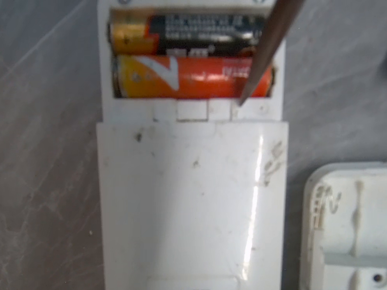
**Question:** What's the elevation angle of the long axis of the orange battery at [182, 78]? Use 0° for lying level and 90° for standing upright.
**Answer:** 20°

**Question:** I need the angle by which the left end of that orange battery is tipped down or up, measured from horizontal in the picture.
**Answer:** 1° up

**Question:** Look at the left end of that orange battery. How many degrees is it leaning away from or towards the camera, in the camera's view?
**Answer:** 2° away from the camera

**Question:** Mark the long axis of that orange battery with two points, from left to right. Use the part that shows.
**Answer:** [114, 77] and [249, 79]

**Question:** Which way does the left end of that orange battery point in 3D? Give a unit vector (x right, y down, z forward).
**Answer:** (-1.00, -0.01, 0.00)

